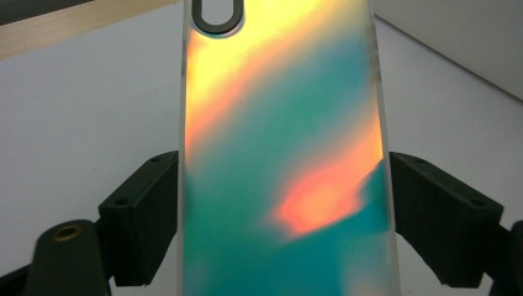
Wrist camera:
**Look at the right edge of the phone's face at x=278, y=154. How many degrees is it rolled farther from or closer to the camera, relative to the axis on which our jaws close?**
2 deg farther

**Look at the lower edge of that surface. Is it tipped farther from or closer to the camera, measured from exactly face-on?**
closer

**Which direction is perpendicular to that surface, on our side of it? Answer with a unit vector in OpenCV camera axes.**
x=0.04, y=-0.18, z=-0.98

